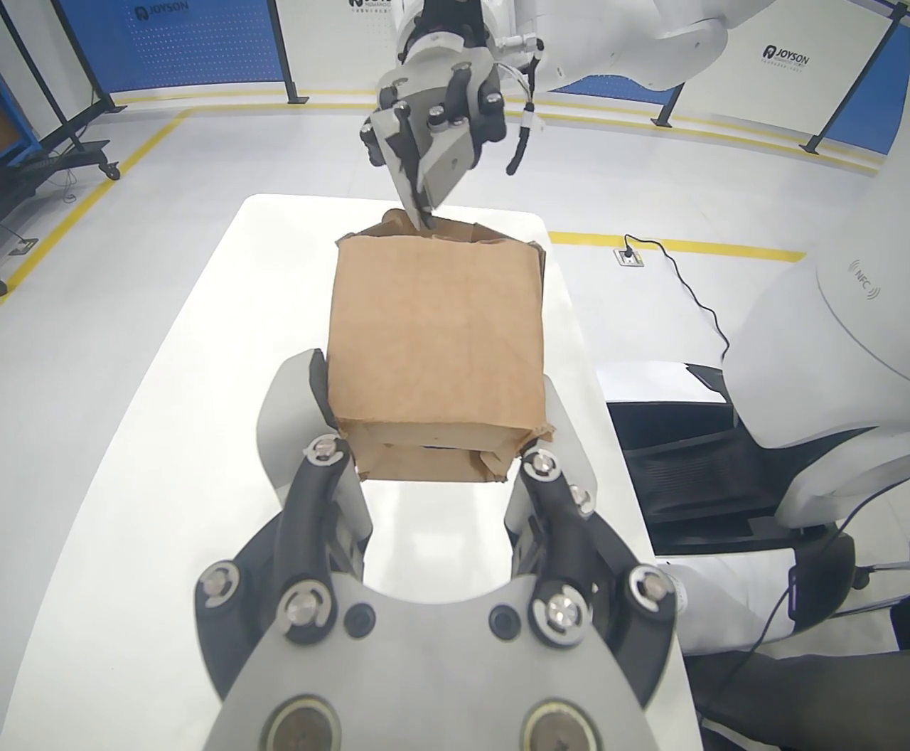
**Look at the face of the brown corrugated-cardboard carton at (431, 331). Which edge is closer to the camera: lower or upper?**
The lower edge

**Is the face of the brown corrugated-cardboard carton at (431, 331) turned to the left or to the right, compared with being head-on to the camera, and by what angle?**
To the right by 1°

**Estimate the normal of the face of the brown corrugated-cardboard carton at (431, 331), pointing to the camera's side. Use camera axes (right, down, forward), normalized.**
[0.07, -0.45, -0.89]

